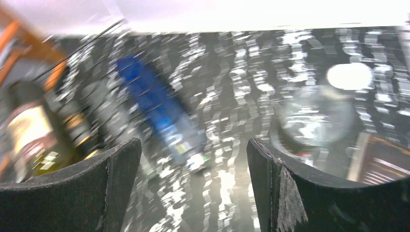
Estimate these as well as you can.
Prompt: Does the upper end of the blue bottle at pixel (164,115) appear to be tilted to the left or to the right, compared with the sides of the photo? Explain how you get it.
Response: Ends: upper (123,55); lower (202,170)
Result: Left

